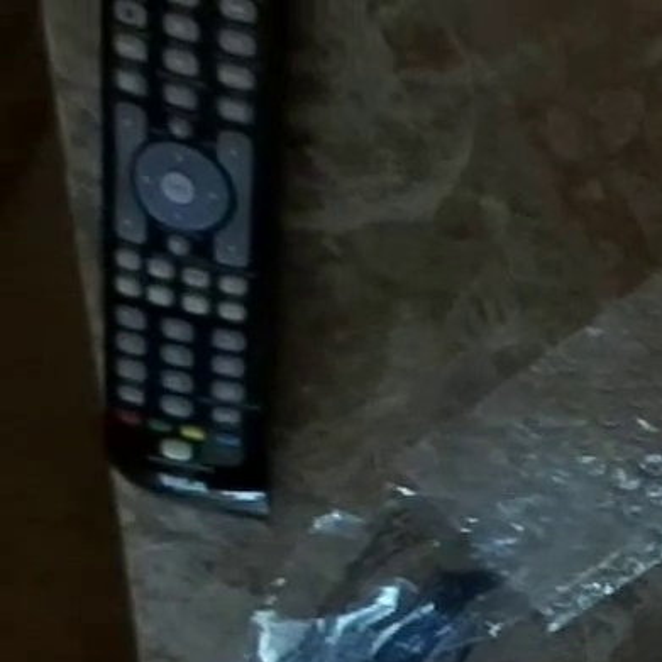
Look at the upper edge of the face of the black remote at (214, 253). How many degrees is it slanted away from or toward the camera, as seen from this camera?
toward by 9°

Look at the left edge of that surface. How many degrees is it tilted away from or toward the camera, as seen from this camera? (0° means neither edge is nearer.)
away by 27°

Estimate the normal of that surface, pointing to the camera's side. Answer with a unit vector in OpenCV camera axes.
[-0.40, 0.19, -0.90]

